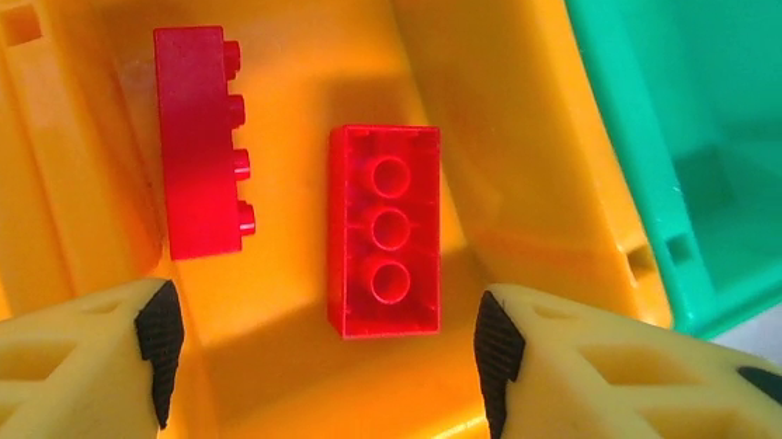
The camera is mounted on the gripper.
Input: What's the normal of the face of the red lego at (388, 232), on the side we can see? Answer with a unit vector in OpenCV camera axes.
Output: (0.22, 0.14, -0.96)
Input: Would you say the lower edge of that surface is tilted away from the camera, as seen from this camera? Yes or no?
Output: Yes.
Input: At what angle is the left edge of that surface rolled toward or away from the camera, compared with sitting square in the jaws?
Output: Toward by 6°.
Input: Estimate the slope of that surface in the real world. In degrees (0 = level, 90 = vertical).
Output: 6°.
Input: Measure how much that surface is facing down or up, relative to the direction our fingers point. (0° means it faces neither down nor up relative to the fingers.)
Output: Up by 29°.
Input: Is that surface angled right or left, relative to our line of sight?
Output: Right.
